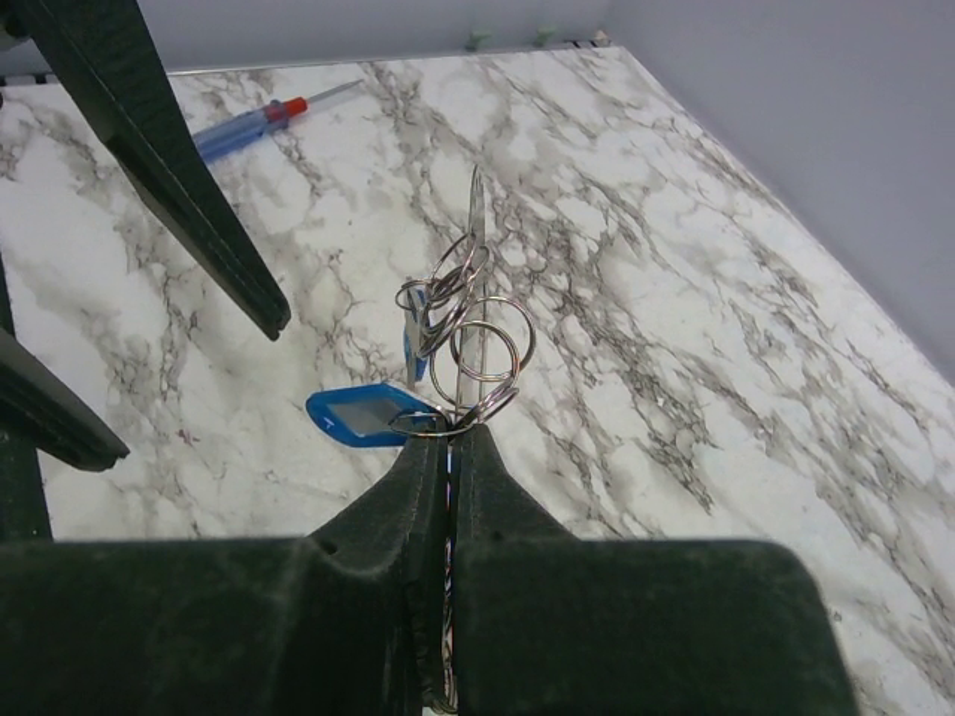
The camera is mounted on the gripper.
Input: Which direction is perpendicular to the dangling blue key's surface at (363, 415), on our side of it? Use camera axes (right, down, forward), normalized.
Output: (-0.39, 0.63, -0.67)
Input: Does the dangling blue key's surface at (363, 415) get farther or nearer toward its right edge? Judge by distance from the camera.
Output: Nearer
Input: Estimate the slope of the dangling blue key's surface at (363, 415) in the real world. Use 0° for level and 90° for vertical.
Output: 84°
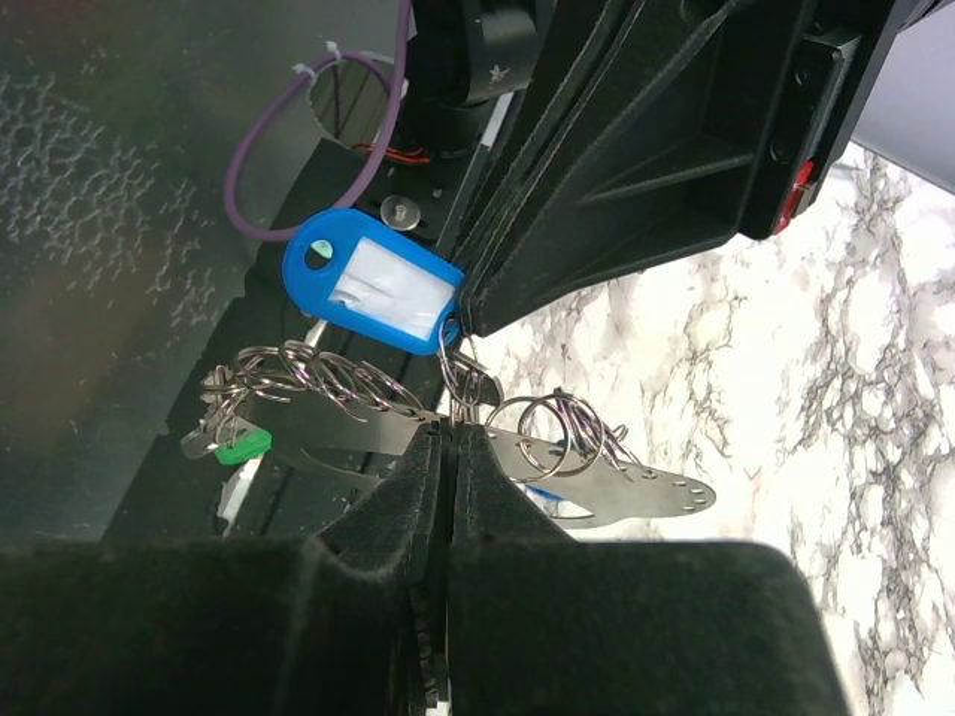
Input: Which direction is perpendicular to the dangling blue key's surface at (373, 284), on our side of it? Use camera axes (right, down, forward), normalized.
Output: (0.58, 0.49, -0.65)
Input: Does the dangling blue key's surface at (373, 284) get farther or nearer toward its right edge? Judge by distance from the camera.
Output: Farther
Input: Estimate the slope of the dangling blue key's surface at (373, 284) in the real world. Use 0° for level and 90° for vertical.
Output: 54°
